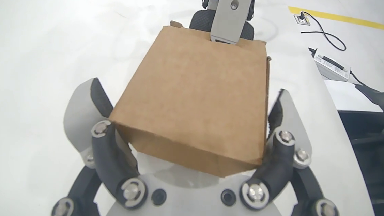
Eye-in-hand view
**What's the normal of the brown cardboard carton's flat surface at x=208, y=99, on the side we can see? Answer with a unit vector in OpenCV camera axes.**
(0.08, -0.42, -0.91)

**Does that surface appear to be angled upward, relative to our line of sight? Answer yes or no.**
yes

